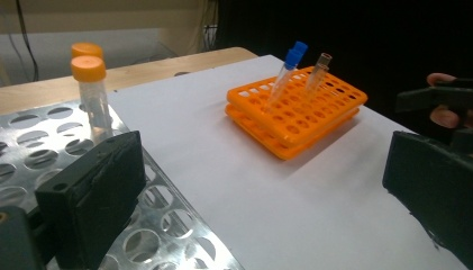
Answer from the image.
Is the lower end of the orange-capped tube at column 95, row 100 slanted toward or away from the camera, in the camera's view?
away
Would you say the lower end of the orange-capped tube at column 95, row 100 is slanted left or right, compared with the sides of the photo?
right
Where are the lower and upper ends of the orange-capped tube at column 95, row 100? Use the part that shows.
column 104, row 142 and column 85, row 56
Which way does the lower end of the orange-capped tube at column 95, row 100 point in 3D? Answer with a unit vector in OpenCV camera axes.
[-0.17, 0.76, 0.63]
